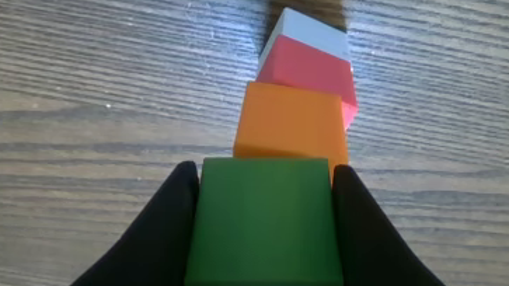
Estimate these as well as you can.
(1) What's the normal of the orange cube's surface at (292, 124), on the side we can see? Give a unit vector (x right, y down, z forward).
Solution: (0.10, -0.62, -0.78)
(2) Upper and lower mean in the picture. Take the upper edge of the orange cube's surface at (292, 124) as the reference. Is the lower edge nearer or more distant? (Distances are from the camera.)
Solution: Nearer.
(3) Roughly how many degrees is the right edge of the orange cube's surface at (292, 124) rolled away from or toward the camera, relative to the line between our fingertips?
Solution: Away by 6°.
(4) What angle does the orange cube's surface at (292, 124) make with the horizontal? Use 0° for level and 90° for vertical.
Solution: 77°.
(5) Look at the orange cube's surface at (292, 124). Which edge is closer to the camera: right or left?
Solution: Left.
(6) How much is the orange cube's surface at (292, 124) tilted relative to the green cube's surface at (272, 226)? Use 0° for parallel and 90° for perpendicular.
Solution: 9°.
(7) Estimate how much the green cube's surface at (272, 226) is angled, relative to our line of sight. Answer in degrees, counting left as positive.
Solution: 2
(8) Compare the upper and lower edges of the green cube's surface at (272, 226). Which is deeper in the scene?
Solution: Upper.
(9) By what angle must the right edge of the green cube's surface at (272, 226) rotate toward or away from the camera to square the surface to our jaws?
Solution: Turn it away from the camera by 3°.
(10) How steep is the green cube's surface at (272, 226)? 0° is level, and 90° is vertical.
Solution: 76°.
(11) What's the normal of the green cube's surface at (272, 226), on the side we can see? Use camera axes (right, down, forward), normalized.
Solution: (-0.06, -0.62, -0.79)
